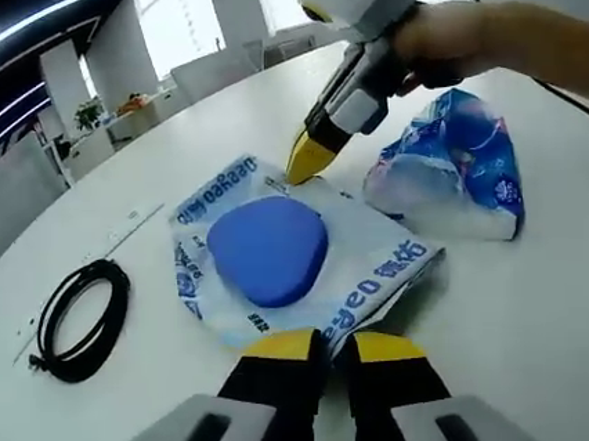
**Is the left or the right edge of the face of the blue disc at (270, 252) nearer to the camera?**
right

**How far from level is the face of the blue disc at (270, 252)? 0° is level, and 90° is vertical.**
5°

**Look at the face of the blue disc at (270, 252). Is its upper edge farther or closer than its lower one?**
farther

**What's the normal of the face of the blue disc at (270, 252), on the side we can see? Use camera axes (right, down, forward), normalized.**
[-0.36, -0.70, -0.61]

